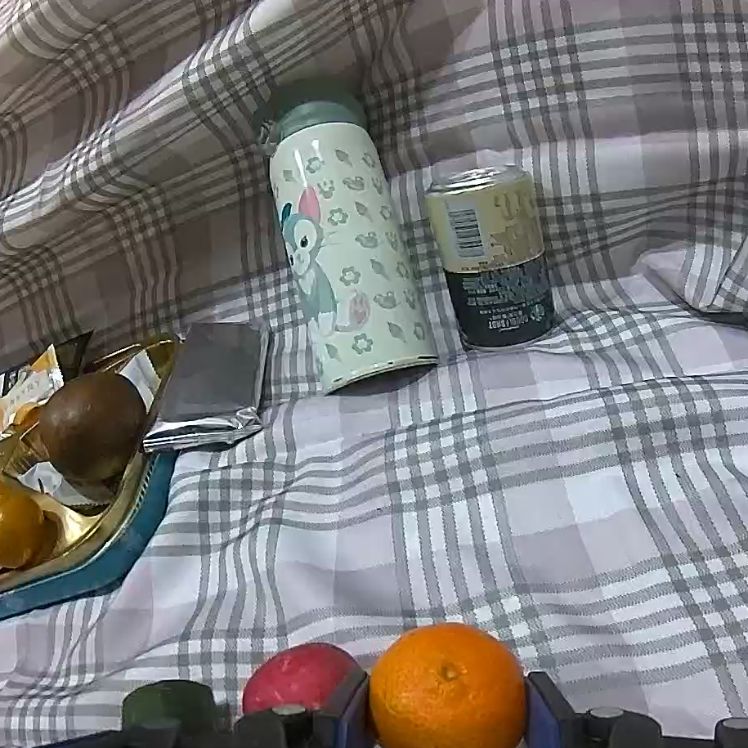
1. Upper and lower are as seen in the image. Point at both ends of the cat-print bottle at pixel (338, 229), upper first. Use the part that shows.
(302, 82) and (376, 378)
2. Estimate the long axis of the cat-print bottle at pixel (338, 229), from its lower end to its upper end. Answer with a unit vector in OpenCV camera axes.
[-0.25, -0.95, 0.16]
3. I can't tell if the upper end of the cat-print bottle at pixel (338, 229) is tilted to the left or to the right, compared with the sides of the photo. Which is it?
left
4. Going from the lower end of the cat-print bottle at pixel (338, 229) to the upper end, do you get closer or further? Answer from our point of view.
further
